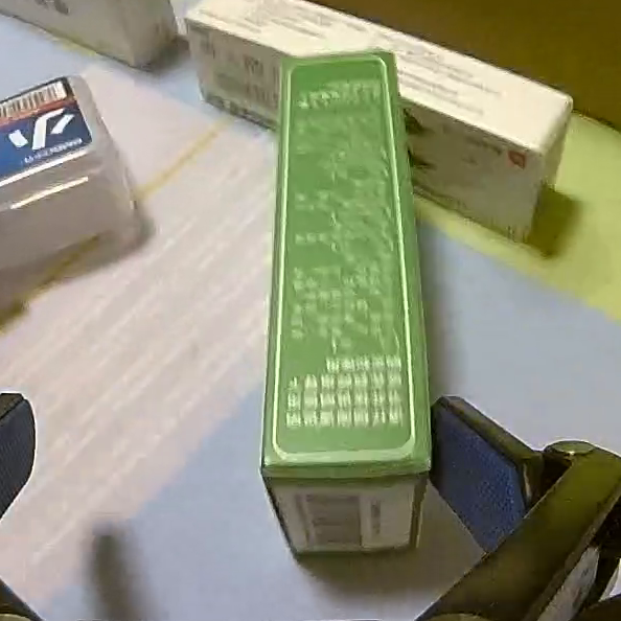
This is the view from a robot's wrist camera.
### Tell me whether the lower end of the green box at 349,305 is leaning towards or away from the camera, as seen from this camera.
towards

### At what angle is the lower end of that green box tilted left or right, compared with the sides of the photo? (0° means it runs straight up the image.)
0°

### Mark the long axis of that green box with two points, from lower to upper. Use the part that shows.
343,558 and 345,51

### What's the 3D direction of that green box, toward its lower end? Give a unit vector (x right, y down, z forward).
(-0.03, 0.82, -0.57)

